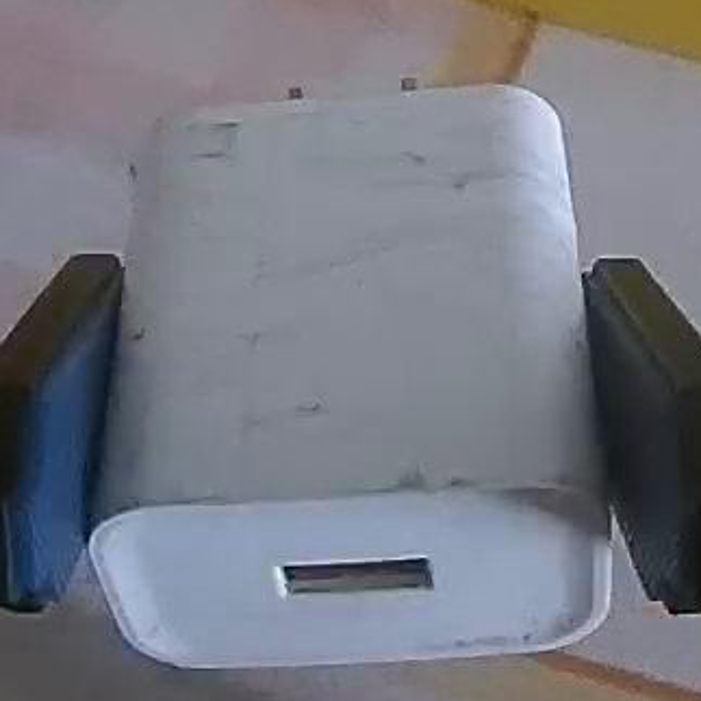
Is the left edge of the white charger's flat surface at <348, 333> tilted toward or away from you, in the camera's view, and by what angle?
away by 7°
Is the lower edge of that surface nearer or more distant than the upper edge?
nearer
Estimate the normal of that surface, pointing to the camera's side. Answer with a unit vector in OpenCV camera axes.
x=-0.10, y=-0.62, z=-0.78
